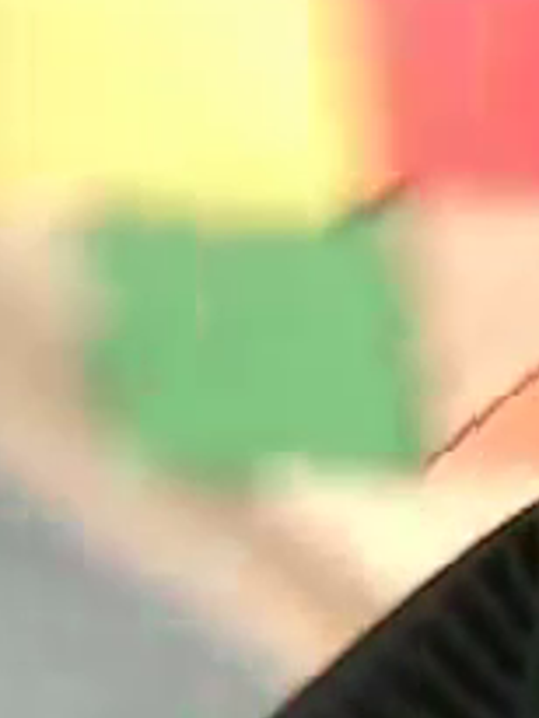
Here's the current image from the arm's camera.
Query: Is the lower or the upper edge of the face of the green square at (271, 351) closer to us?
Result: the upper edge
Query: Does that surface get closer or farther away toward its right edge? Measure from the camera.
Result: closer
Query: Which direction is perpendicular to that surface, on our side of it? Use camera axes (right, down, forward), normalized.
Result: (-0.33, 0.49, -0.81)
